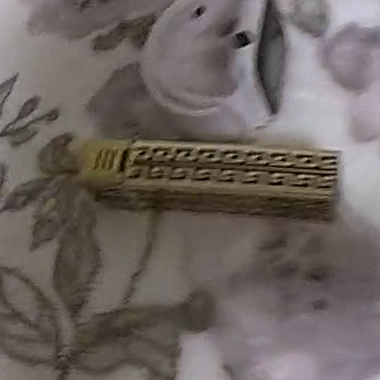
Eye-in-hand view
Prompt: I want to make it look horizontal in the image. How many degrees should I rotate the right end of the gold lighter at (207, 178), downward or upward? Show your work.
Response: Ends: right (338, 191); left (77, 168)
Result: turn it 5° up

